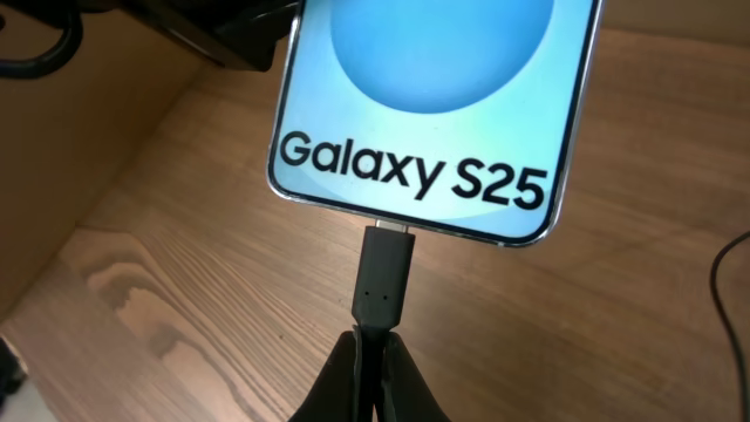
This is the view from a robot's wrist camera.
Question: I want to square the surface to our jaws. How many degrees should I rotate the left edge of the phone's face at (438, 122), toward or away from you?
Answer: turn it toward me by 16 deg

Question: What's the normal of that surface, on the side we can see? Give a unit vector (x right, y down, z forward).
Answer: (-0.27, -0.03, -0.96)

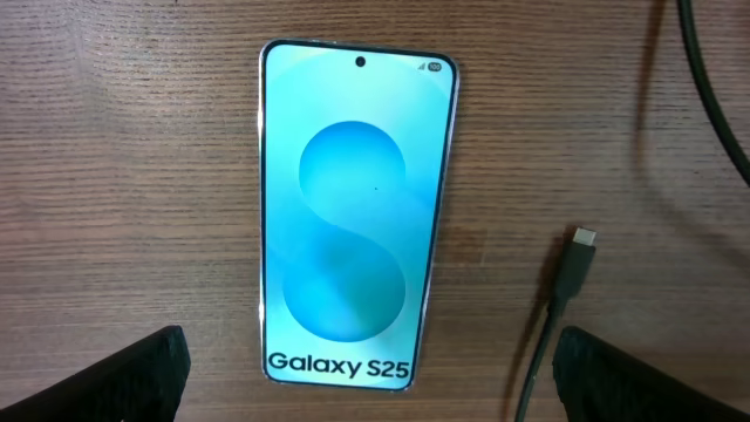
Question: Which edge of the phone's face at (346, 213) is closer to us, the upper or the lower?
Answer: the upper edge

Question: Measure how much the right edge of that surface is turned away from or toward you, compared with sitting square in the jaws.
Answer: away from me by 1 deg

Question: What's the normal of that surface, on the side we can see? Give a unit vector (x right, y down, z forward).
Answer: (0.01, 0.29, -0.96)

